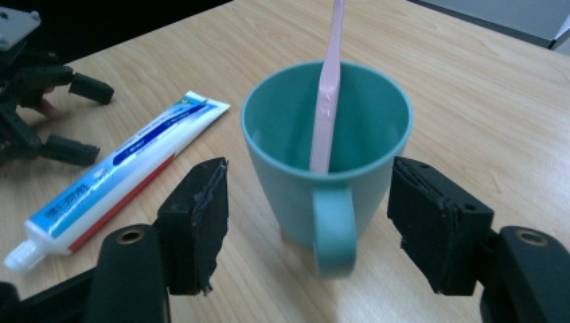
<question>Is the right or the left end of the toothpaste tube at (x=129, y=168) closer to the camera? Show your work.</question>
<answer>Ends: left (x=12, y=269); right (x=216, y=92)
Axis, right to left (right, down, forward): x=-0.46, y=0.66, z=-0.59
Result: left</answer>
